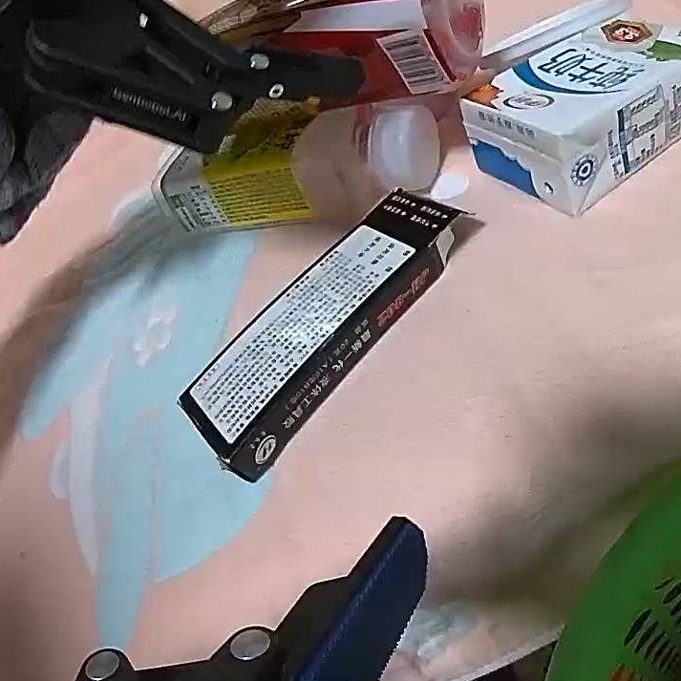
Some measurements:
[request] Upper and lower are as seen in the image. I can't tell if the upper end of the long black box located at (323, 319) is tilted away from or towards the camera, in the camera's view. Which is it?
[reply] Away from the camera
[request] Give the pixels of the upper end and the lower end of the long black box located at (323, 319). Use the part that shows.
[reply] (451, 195) and (207, 453)
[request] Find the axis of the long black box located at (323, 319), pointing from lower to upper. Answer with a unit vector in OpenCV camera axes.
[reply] [0.68, -0.71, 0.18]
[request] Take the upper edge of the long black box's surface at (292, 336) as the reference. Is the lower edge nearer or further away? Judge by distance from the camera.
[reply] Nearer
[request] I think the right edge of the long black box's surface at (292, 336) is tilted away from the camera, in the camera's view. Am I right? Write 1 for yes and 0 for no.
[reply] 0
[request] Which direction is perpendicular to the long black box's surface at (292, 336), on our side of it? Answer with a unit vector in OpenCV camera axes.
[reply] [-0.41, -0.60, -0.69]
